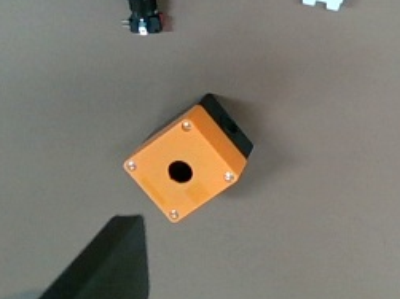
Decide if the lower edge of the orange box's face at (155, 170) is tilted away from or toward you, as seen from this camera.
Away
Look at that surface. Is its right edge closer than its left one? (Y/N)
Y
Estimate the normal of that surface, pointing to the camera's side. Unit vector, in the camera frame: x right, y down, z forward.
x=-0.30, y=0.43, z=-0.85
